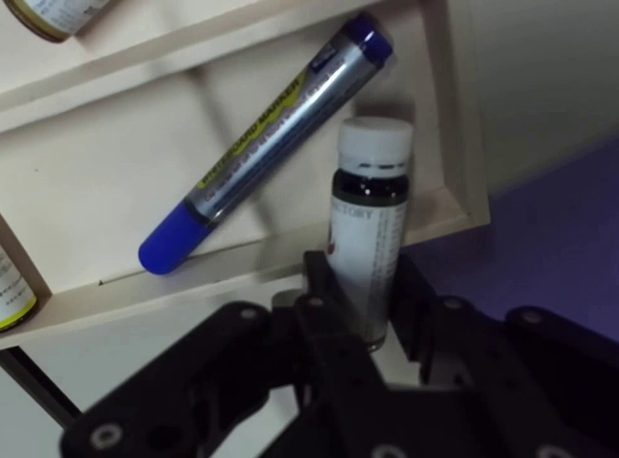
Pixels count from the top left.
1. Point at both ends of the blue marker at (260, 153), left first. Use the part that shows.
(144, 267) and (383, 31)
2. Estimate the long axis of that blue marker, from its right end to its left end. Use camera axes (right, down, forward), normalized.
(-0.72, 0.61, 0.32)
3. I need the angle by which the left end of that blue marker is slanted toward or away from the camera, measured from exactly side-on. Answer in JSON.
{"direction": "away", "degrees": 19}
